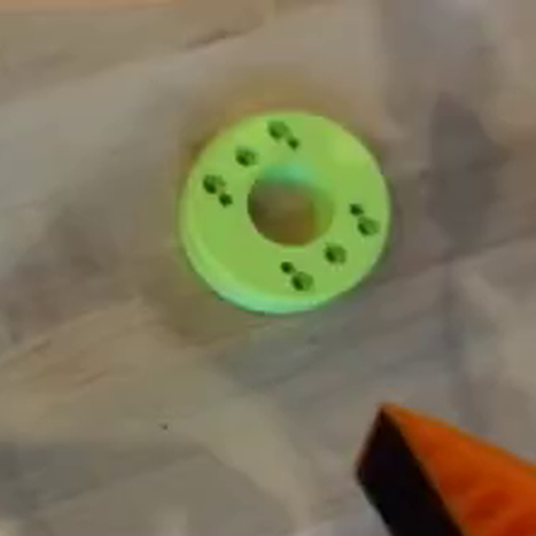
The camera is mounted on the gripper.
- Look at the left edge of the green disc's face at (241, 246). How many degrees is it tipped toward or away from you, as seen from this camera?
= Toward by 21°
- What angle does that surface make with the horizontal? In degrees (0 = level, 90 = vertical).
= 3°
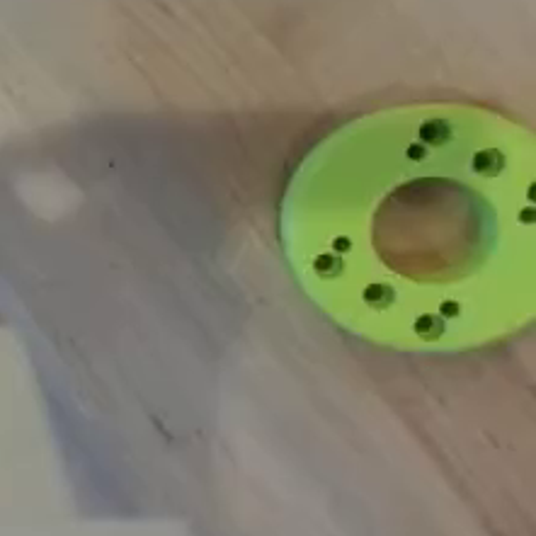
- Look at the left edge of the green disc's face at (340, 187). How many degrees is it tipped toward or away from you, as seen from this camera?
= Toward by 14°
